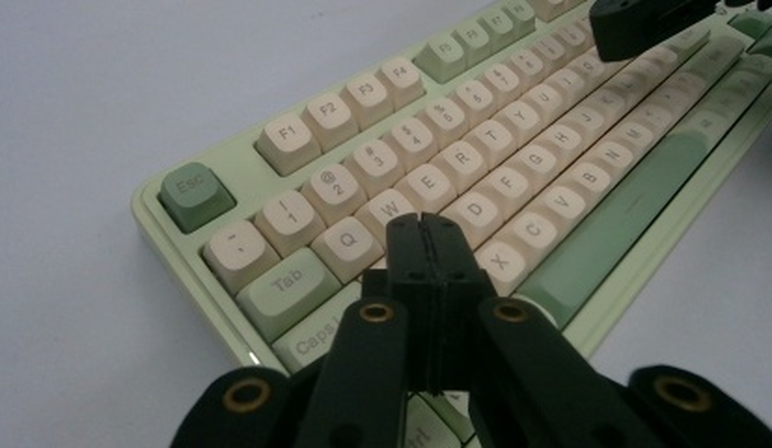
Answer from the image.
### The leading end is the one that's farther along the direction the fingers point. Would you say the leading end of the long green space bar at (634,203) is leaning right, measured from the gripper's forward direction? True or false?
True

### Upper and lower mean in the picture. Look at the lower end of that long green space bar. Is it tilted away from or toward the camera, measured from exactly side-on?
Toward

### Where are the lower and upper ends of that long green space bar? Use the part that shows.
(534,312) and (770,59)

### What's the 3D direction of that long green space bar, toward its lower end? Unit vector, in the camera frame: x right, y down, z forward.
x=-0.73, y=0.53, z=-0.43

